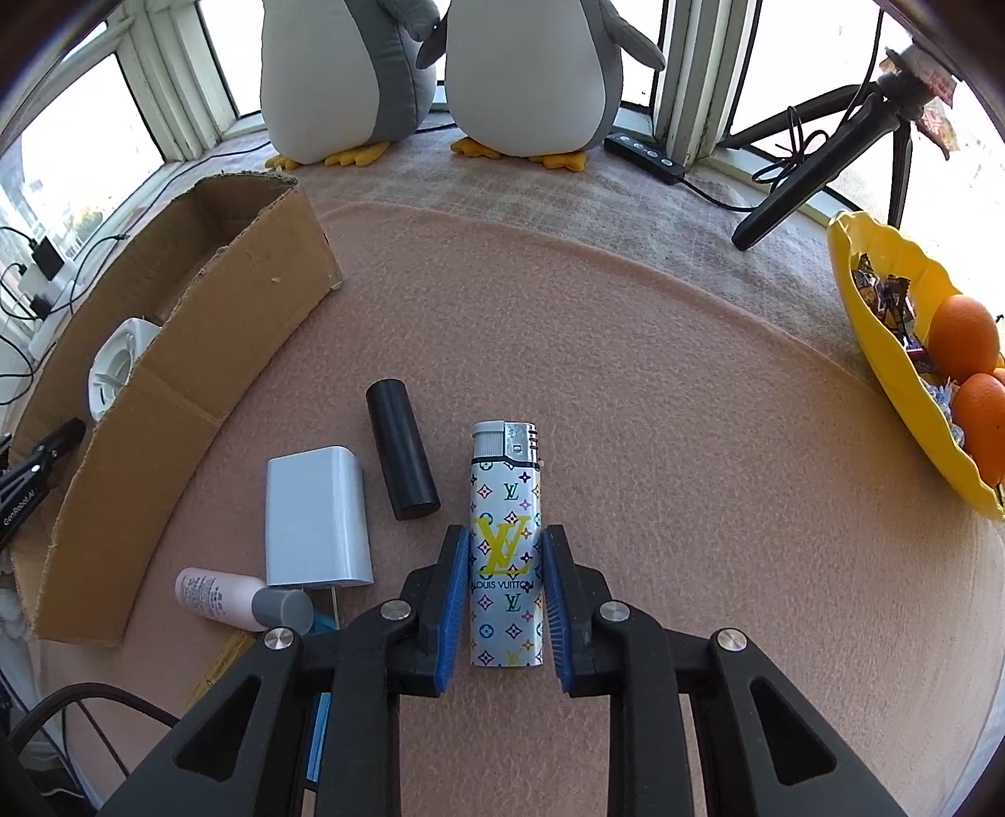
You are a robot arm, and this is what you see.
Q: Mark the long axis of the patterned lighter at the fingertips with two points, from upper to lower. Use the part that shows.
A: (503, 420) and (507, 667)
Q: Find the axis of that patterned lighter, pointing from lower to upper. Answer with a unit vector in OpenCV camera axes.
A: x=-0.01, y=-0.94, z=0.34
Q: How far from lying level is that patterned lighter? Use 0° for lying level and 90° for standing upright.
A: 7°
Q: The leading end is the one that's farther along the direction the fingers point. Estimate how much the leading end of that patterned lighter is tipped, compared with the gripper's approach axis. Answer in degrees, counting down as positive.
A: -59
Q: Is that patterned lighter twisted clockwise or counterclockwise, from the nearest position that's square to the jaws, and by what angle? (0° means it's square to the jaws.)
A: counterclockwise by 1°
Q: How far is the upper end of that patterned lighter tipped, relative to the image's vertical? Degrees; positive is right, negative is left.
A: -1
